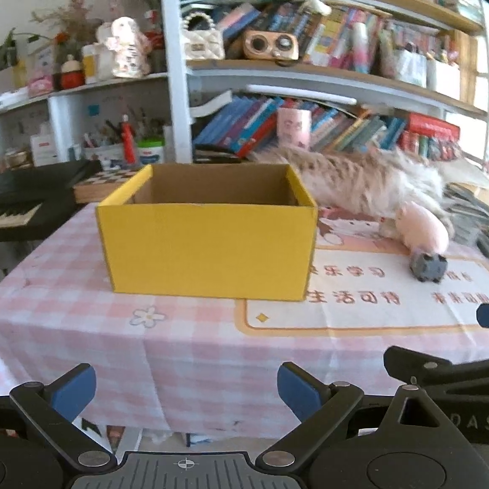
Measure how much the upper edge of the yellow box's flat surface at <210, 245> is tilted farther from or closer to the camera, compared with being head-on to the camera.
28 degrees closer to the camera

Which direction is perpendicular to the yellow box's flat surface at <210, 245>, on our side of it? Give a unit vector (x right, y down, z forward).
[-0.01, 0.46, -0.89]

